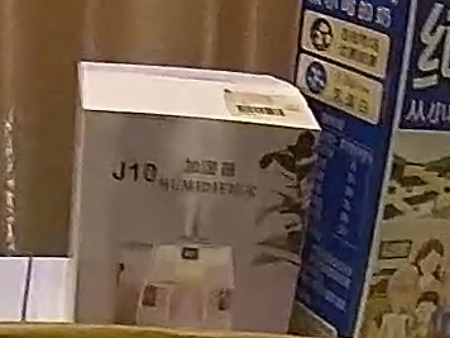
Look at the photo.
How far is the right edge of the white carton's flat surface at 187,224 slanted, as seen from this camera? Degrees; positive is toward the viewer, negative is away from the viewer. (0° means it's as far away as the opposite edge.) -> -7
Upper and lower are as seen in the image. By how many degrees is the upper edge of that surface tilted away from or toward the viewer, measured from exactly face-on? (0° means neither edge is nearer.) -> toward by 21 deg
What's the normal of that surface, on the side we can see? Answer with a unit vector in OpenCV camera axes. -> x=0.16, y=0.31, z=-0.94
